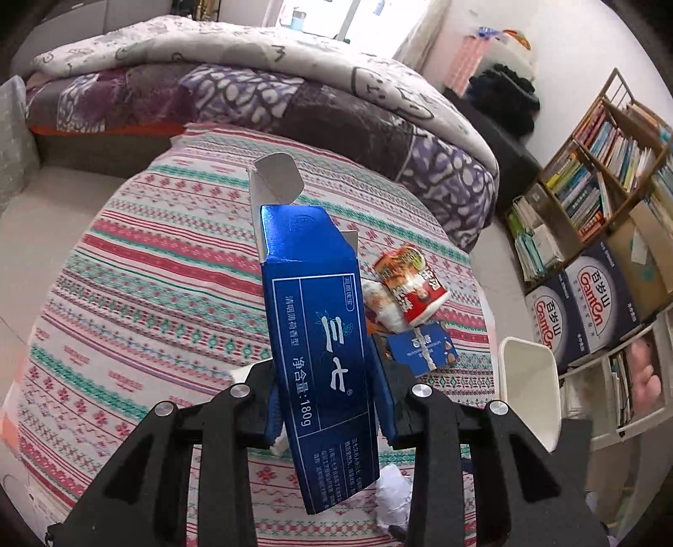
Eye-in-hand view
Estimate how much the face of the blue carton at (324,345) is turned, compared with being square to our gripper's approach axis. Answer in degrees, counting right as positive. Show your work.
Normal (right, down, forward): (0.49, -0.10, -0.87)
Fingers: (-0.03, -0.25, 0.97)
Result: 29
